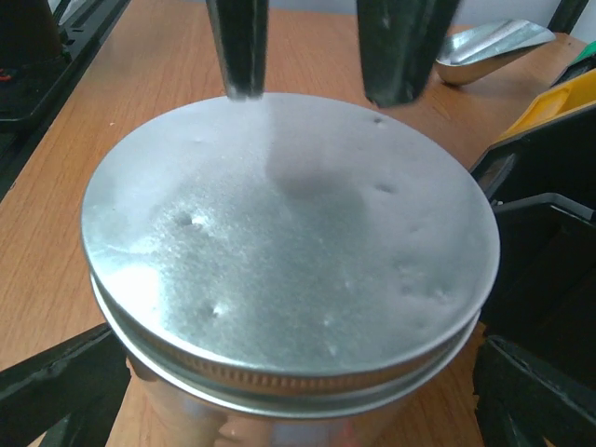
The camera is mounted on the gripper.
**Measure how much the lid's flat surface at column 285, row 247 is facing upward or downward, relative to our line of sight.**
Up by 38 deg

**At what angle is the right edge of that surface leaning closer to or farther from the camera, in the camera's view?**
Farther by 4 deg

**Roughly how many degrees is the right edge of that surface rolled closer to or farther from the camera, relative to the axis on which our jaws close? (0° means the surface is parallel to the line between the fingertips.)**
Farther by 5 deg

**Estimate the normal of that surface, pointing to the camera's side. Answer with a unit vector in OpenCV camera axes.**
[0.08, -0.66, -0.74]

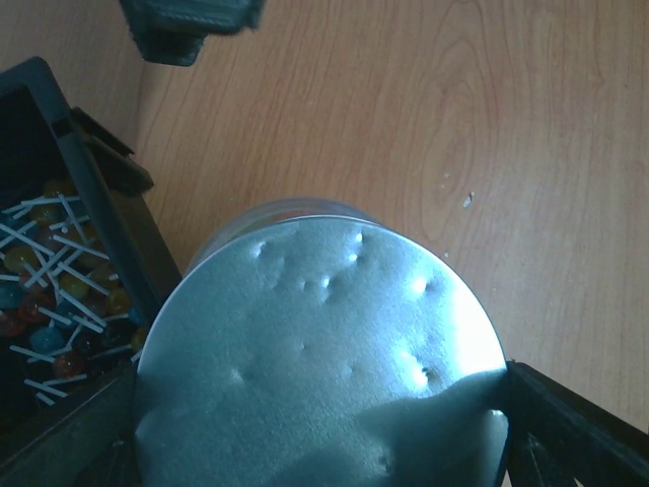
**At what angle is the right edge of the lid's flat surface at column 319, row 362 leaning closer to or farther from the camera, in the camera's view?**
Closer by 1 deg

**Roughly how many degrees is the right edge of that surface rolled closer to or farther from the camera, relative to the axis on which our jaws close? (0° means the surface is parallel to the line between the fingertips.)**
0 deg

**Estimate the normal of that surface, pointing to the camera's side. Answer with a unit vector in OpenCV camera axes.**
[0.00, -0.15, -0.99]

